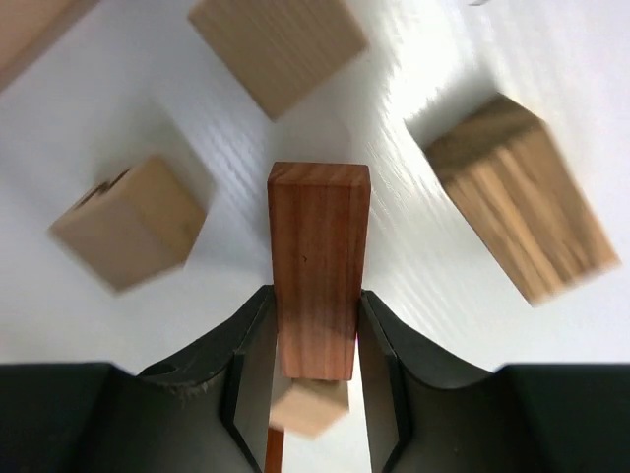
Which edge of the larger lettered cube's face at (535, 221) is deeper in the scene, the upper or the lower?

The lower edge.

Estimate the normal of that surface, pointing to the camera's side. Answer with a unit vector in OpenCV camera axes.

(-0.02, 0.51, -0.86)

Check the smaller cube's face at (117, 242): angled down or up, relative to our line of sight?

Down.

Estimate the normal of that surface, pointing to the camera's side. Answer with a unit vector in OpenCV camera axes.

(-0.01, 0.52, -0.85)

